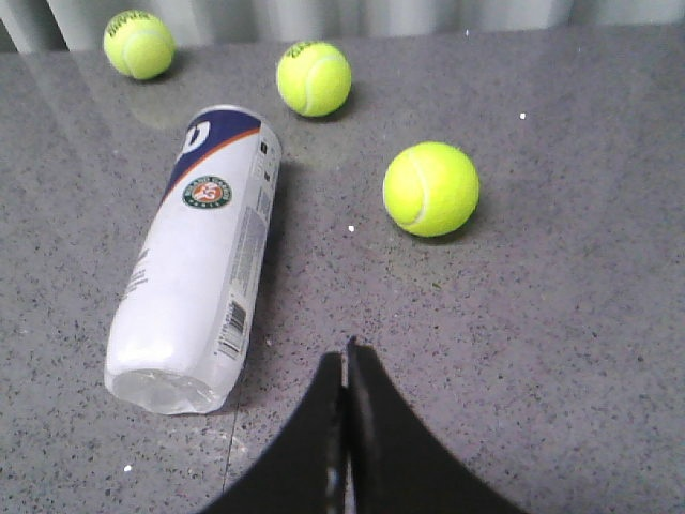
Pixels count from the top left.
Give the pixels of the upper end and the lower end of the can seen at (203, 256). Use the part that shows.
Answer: (246, 109) and (157, 412)
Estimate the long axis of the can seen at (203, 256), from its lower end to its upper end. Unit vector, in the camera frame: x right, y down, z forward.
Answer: x=0.06, y=-0.78, z=0.62
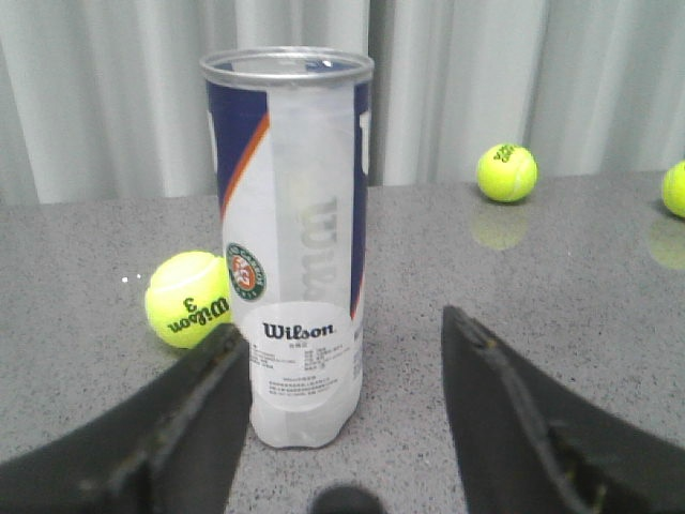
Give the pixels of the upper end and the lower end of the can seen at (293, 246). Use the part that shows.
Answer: (273, 47) and (312, 447)
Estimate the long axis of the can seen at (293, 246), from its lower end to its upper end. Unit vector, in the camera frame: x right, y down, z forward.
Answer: x=-0.04, y=-0.87, z=-0.49
